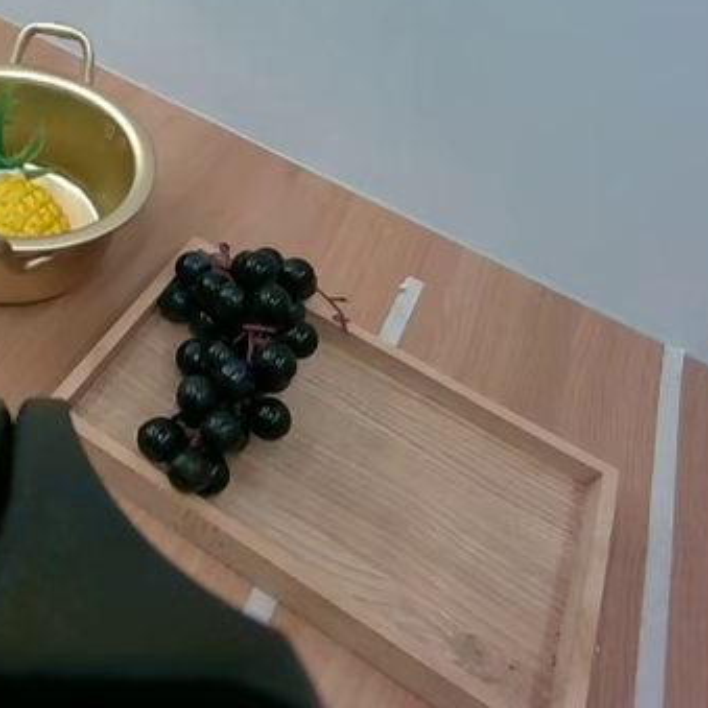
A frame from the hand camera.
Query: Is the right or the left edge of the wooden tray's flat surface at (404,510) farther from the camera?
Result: right
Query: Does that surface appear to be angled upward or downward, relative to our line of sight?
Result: up
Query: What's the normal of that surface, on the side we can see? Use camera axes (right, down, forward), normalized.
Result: x=0.36, y=-0.60, z=-0.71
